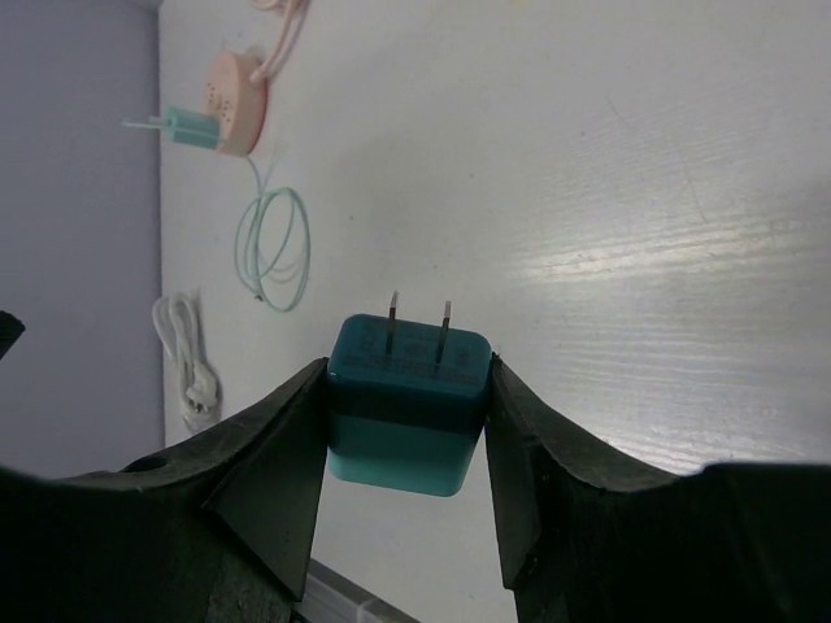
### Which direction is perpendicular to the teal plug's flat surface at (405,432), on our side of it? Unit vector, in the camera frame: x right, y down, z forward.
[-0.09, 0.62, -0.78]

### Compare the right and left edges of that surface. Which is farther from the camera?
The left edge

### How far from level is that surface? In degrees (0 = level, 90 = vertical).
54°

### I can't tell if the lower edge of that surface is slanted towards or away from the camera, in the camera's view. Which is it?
Away from the camera

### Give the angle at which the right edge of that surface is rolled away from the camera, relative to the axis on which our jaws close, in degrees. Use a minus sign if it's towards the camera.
-4

